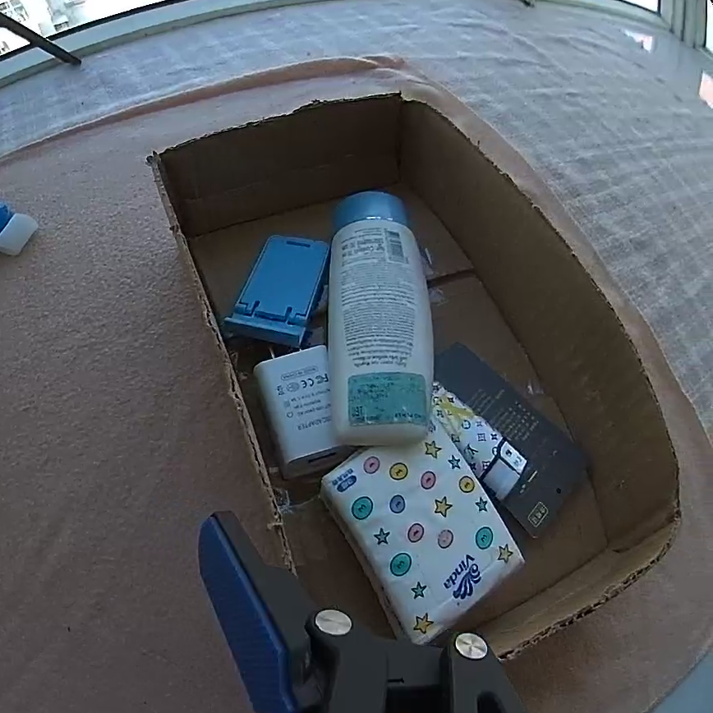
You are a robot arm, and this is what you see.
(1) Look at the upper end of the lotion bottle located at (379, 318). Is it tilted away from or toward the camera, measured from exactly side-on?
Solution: away
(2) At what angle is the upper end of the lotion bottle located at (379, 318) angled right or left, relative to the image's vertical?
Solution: left by 3 deg
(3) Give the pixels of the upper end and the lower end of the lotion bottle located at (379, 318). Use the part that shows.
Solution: (366, 192) and (379, 444)
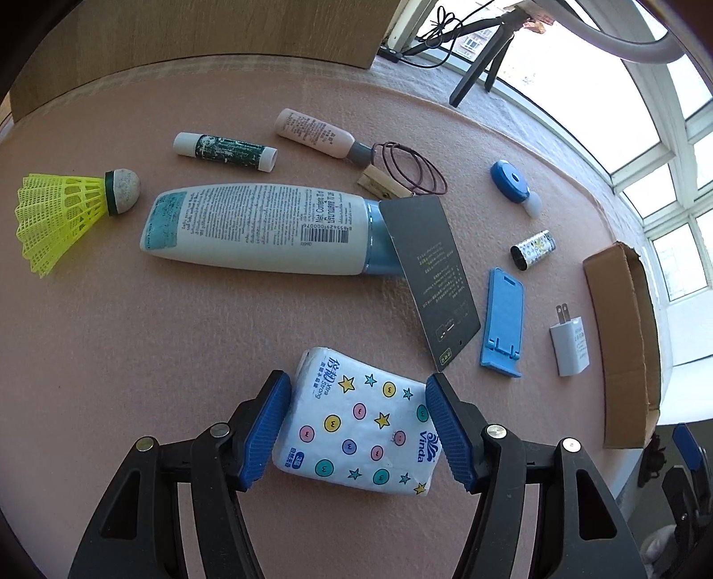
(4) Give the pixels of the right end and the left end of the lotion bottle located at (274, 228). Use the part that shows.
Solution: (408, 247) and (141, 221)
